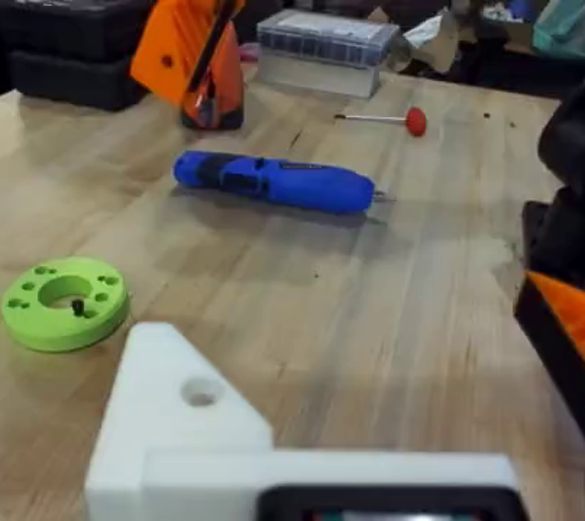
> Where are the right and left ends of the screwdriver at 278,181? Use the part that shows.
382,197 and 173,164
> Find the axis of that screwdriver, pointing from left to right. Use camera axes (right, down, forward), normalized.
x=0.97, y=0.19, z=-0.17
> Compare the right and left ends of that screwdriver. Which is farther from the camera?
Left
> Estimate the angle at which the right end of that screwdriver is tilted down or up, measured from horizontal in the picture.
Down by 9 degrees
